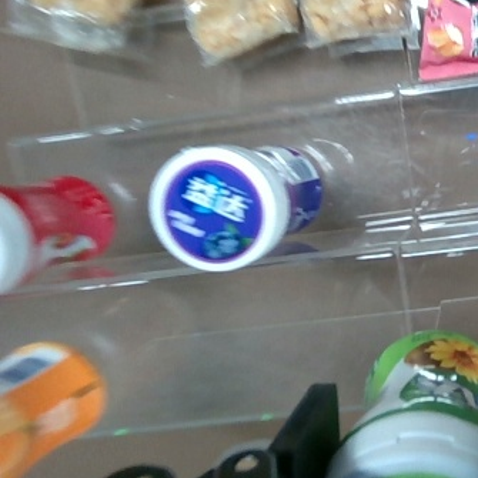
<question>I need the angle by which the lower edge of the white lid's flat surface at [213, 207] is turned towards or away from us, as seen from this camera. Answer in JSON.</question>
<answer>{"direction": "away", "degrees": 8}</answer>
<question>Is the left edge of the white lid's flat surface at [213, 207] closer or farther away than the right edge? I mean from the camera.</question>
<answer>Farther away.</answer>
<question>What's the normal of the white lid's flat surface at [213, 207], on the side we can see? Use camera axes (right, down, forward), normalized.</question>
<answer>x=-0.39, y=0.18, z=-0.90</answer>
